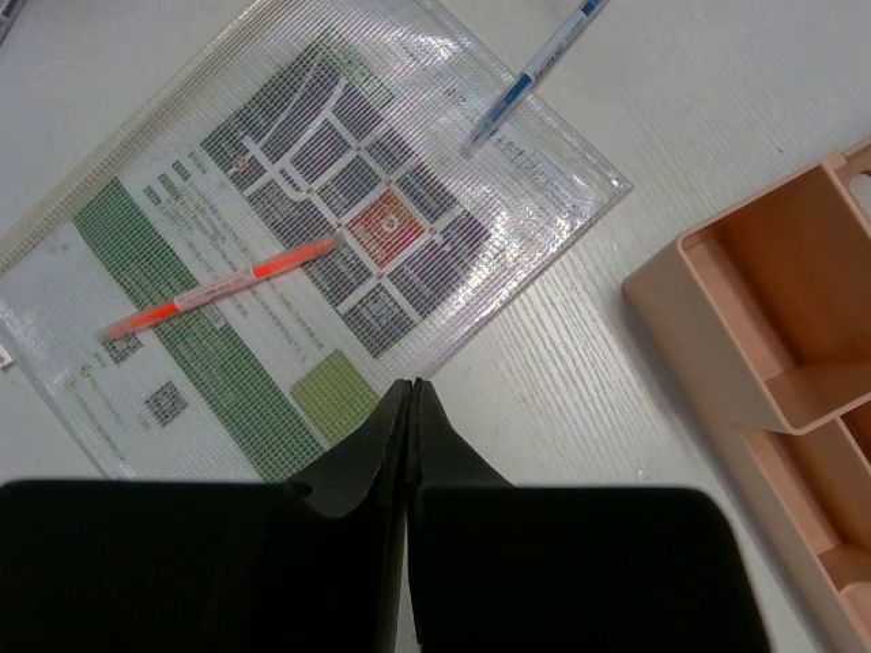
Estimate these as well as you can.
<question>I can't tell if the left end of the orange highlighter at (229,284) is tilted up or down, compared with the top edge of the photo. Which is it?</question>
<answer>down</answer>
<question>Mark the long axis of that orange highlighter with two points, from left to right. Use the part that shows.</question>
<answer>(98,338) and (344,237)</answer>
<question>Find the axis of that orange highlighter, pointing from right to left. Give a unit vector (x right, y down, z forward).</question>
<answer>(-0.93, 0.36, 0.04)</answer>
